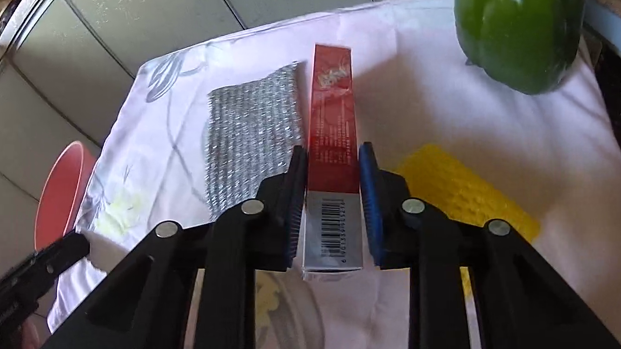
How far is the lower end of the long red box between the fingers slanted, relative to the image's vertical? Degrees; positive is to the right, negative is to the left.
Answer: 0
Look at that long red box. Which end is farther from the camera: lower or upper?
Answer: upper
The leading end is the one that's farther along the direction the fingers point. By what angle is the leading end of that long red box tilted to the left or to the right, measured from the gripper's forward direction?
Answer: right by 1°
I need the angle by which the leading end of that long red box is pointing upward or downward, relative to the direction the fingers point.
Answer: up by 27°
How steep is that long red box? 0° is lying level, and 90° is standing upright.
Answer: 8°
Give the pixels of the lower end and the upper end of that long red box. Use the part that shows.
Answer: [332, 273] and [333, 44]
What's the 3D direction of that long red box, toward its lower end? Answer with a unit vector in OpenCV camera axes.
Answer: x=-0.05, y=0.87, z=-0.49
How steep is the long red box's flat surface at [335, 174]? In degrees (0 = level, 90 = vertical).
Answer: 31°
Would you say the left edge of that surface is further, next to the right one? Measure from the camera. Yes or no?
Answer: no
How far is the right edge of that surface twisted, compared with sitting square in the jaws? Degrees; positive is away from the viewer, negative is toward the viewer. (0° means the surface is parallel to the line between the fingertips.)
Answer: 10
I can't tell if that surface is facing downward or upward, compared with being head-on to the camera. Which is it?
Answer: up
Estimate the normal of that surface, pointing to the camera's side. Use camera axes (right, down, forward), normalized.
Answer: x=0.12, y=-0.48, z=-0.87
